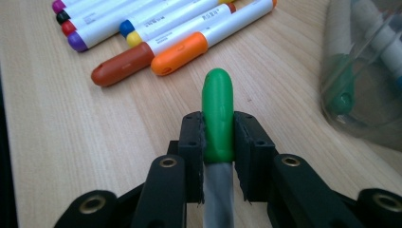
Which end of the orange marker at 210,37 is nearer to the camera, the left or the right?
left
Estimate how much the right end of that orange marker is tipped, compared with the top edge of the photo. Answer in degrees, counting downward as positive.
-29
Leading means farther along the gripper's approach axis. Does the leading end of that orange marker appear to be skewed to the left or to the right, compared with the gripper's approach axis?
right
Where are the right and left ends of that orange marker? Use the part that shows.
276,0 and 152,70
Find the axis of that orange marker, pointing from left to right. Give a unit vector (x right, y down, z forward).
(0.77, -0.55, 0.34)
